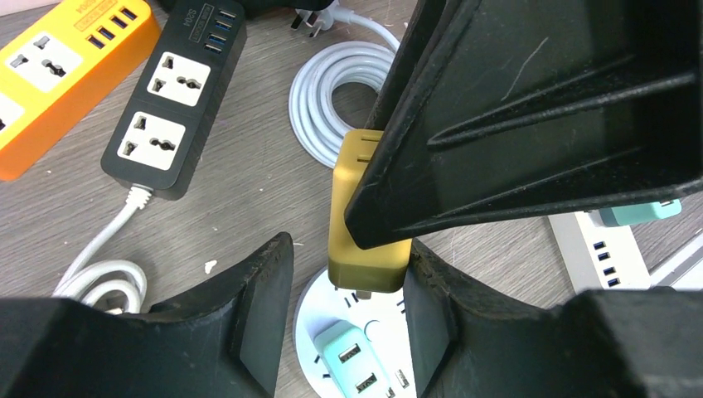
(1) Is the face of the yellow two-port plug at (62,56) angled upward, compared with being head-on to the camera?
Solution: yes
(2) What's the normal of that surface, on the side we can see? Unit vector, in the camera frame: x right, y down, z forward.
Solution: x=0.23, y=-0.20, z=-0.95
